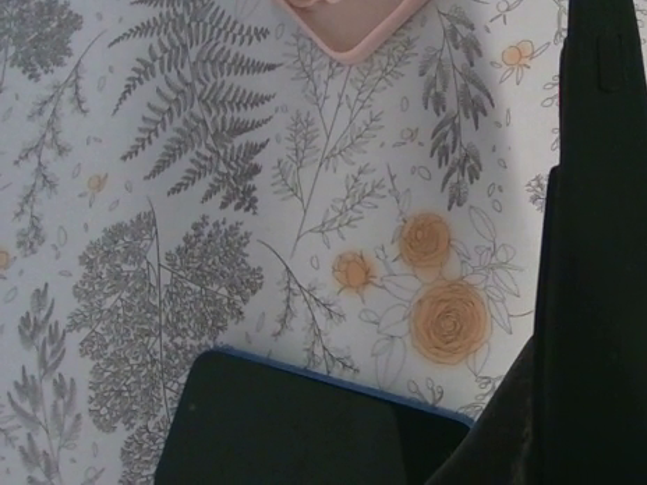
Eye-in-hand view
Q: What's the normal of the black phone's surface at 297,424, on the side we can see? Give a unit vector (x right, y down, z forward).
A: x=-0.49, y=-0.05, z=-0.87
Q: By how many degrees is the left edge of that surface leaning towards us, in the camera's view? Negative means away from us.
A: -31
